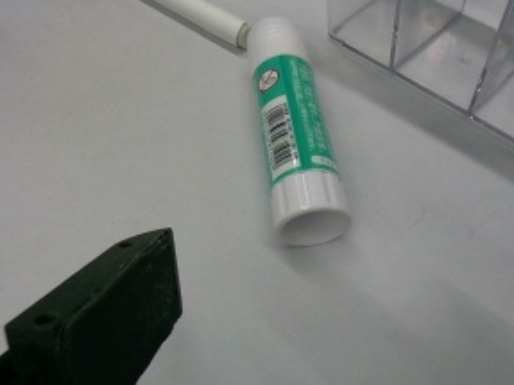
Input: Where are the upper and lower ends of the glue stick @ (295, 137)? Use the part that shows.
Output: (269, 18) and (318, 243)
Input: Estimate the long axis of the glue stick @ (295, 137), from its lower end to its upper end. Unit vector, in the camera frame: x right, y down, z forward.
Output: [-0.11, -0.83, 0.55]
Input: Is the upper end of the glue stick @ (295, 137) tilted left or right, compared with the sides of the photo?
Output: left
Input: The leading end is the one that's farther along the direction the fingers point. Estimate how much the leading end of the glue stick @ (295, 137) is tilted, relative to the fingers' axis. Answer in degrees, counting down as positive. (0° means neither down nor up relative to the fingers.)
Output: -43
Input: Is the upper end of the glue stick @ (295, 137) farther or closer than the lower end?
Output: farther
